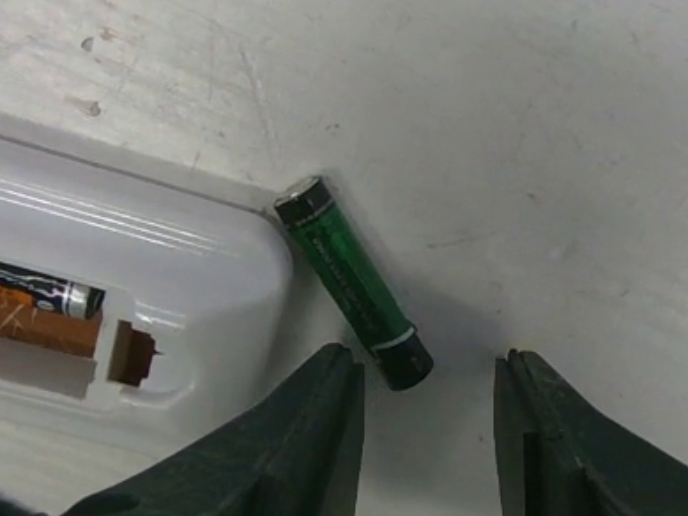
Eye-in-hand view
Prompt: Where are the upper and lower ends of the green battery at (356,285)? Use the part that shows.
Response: (296,184) and (416,384)

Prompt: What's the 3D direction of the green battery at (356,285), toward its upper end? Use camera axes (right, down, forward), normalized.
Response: (-0.49, -0.82, -0.28)

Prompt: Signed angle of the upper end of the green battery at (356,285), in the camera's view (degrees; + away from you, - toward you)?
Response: -19

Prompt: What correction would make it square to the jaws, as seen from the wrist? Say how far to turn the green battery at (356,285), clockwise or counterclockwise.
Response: turn it 30 degrees CW

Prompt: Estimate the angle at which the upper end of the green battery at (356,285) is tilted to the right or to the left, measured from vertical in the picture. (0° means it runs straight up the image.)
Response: 31 degrees left

